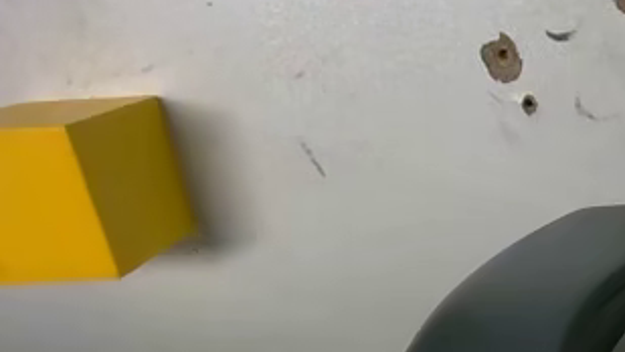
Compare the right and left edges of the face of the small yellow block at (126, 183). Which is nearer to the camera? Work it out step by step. Normal (right, down, forward): x=0.93, y=-0.09, z=-0.35
Result: Left
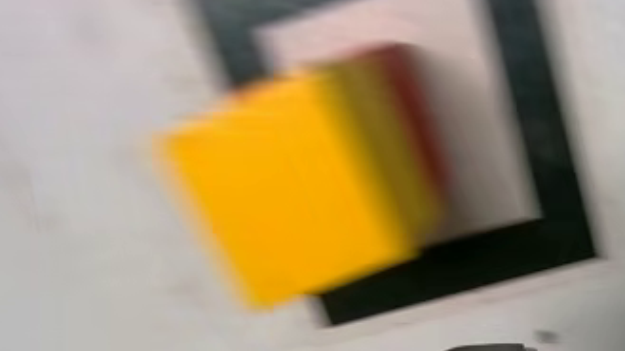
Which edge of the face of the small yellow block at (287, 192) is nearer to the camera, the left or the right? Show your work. Normal (right, down, forward): x=-0.26, y=0.17, z=-0.95
Result: Right
